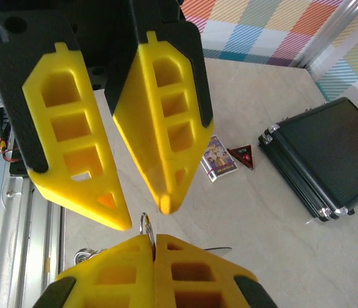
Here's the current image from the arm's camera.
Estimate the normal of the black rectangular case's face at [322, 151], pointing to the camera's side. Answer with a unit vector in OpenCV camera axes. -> (0.33, -0.51, -0.80)
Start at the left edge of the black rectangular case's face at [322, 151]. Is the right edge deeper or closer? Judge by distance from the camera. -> Deeper.
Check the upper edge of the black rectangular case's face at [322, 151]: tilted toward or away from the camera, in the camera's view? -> Away.
